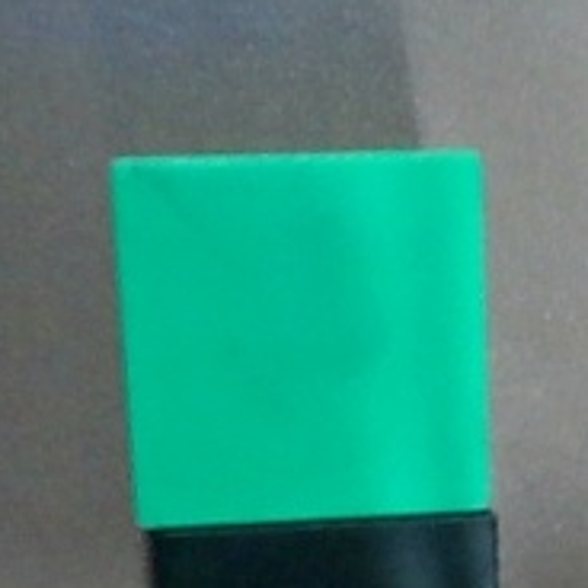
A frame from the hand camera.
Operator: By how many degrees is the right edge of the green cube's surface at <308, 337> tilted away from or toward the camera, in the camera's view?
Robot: Away by 2 deg.
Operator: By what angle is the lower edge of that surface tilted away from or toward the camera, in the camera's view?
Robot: 0 deg.
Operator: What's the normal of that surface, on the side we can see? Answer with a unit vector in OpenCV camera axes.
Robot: (0.02, -0.03, -1.00)
